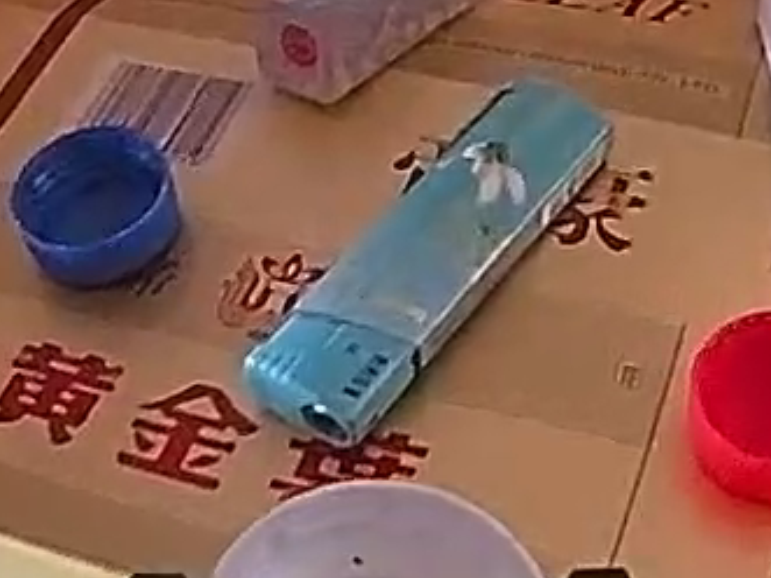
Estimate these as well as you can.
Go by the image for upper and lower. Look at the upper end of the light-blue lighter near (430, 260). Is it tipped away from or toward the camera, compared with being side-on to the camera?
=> away
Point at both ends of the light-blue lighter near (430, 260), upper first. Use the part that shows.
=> (582, 91) and (278, 429)
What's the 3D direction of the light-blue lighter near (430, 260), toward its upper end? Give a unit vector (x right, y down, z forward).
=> [0.60, -0.65, 0.47]
